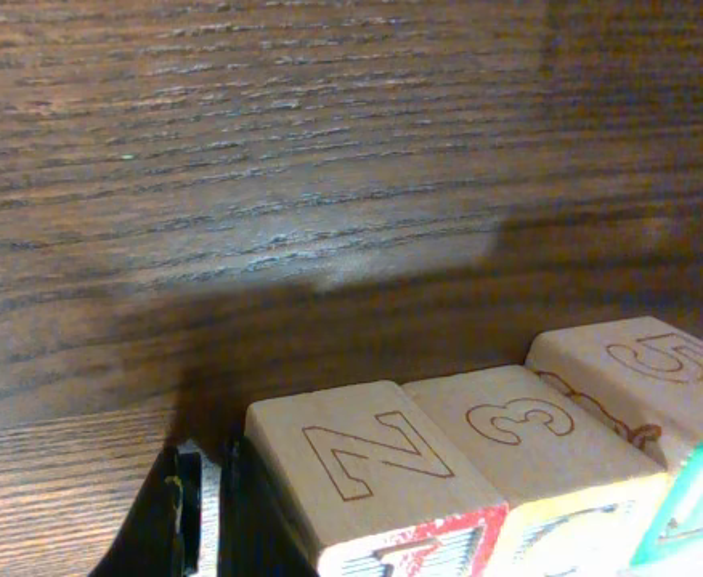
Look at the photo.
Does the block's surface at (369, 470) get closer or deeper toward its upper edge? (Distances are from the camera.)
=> Deeper
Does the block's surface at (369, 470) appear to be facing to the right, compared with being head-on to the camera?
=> Yep
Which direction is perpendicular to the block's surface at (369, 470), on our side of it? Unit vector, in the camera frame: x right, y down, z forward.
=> x=0.15, y=-0.86, z=-0.49
